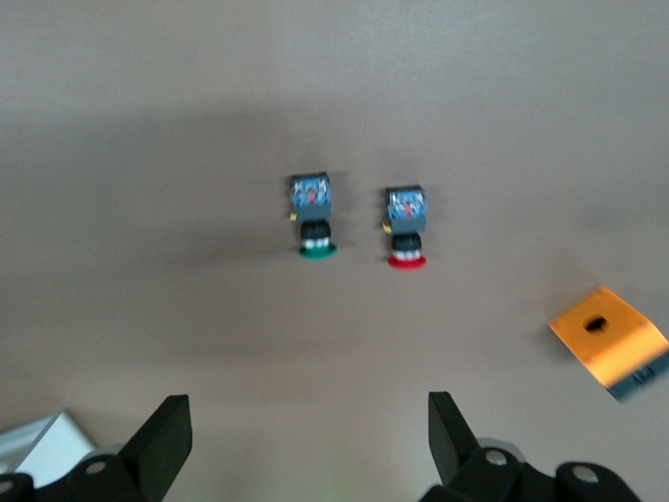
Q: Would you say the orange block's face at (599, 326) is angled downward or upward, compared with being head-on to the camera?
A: upward
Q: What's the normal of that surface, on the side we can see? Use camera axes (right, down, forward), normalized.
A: x=-0.70, y=-0.65, z=-0.29
